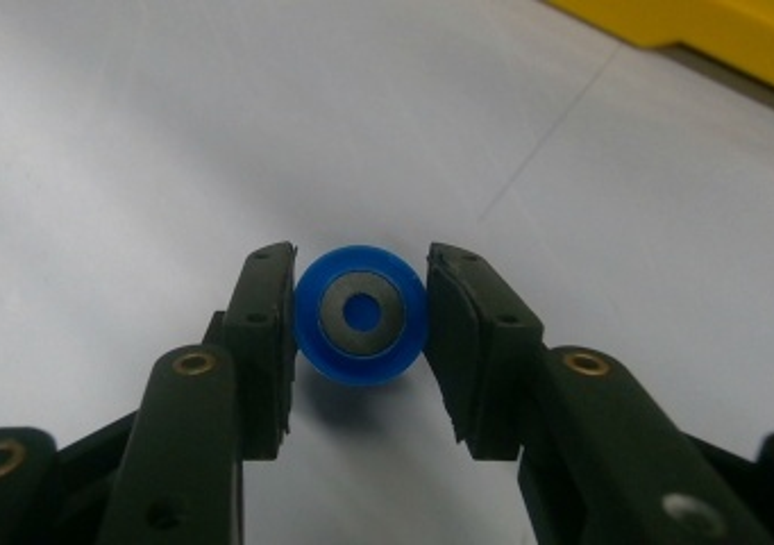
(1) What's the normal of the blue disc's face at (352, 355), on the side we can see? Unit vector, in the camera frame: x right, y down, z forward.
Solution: (0.13, -0.09, -0.99)
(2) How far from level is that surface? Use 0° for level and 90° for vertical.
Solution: 21°
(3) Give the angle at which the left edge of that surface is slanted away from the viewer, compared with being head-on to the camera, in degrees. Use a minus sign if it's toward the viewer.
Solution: -4
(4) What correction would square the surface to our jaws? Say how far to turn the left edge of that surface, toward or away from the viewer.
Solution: 0°
